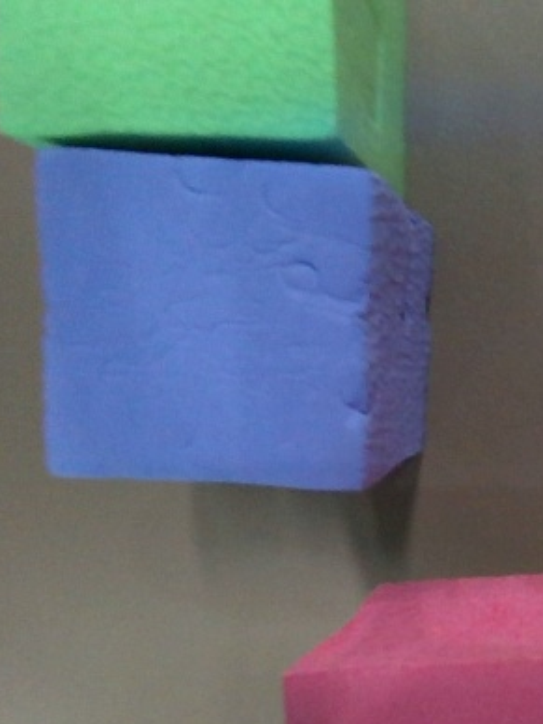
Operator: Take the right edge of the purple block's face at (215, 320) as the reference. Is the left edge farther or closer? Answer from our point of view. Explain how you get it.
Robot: Normal (right, down, forward): (-0.39, 0.00, -0.92)
Result: Farther.
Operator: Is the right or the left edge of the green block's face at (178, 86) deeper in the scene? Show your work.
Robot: Normal (right, down, forward): (-0.44, 0.02, -0.90)
Result: The left edge.
